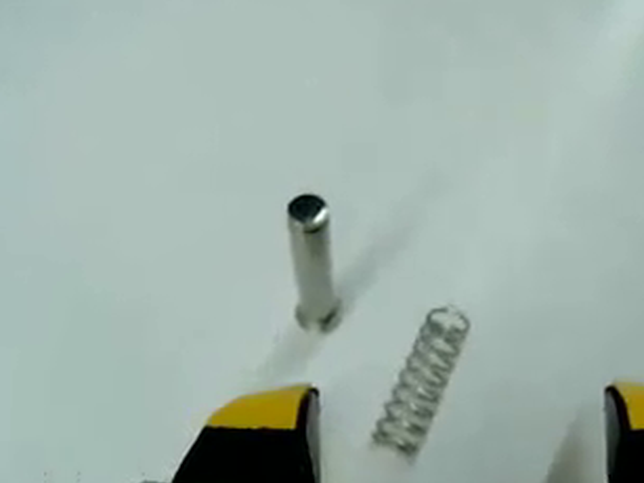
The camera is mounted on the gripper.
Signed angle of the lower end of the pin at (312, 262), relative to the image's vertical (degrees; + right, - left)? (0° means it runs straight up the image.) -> 6
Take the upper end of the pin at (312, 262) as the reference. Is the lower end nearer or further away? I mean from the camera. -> Further away
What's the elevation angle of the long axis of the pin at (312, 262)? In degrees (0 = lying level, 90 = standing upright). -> 88 degrees
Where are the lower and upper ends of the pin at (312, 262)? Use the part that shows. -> (321, 331) and (306, 194)
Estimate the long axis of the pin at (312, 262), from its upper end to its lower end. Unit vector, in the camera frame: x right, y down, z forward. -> (0.04, 0.64, 0.77)
